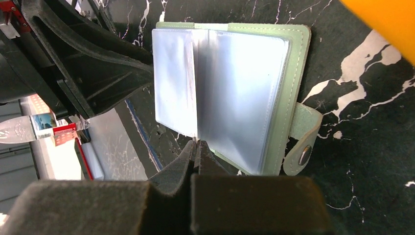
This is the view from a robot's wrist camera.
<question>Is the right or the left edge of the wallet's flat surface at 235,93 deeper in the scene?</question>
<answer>left</answer>
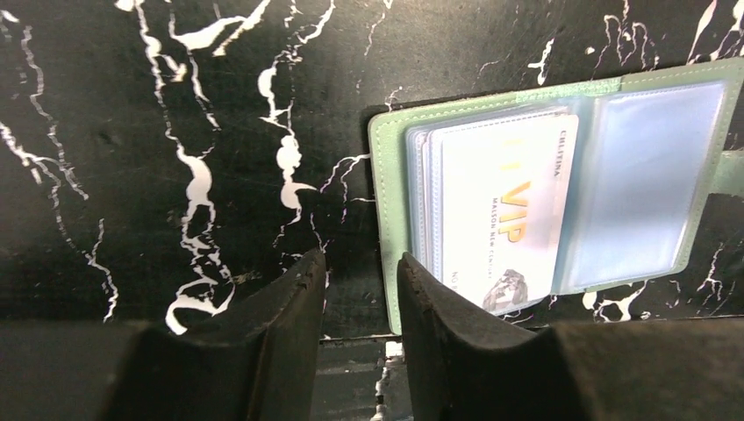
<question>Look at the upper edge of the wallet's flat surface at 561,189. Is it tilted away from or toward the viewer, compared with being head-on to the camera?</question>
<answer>toward</answer>
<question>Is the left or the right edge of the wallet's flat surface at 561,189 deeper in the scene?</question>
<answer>right</answer>
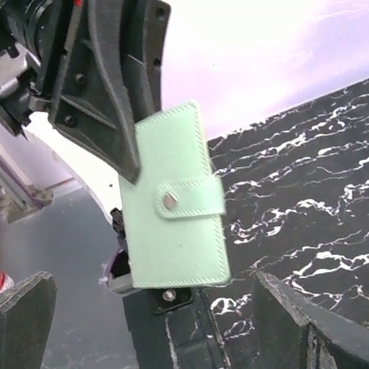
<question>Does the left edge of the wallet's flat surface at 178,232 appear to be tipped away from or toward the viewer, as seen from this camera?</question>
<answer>away</answer>
